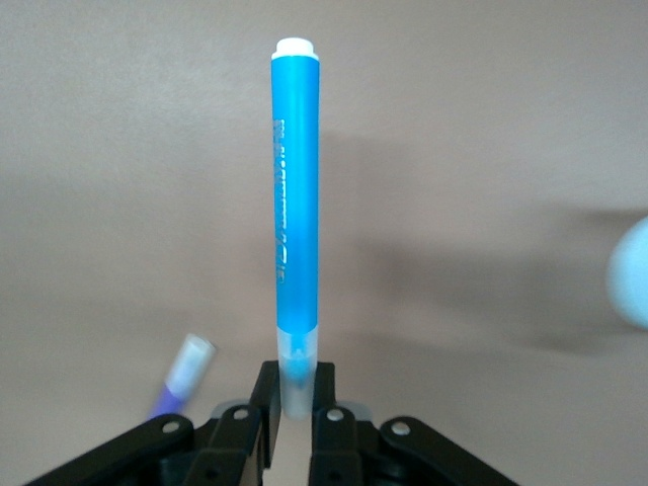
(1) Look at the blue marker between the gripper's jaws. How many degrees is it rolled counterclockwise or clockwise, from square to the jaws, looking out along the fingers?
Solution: Clockwise by 2°
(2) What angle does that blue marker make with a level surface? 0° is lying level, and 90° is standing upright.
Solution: 7°
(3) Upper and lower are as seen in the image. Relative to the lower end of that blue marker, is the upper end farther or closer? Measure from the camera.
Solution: Closer
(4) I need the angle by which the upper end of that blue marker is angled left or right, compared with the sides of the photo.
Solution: 0°
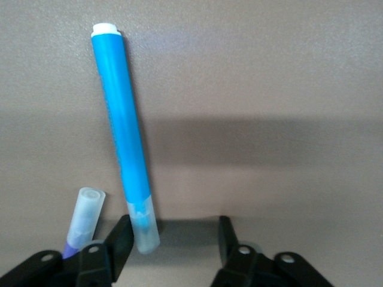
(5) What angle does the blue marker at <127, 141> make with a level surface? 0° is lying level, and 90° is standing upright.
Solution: 1°
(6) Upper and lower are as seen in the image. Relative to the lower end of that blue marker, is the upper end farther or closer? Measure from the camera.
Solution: Closer
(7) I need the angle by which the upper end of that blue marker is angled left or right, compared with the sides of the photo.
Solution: Left by 11°
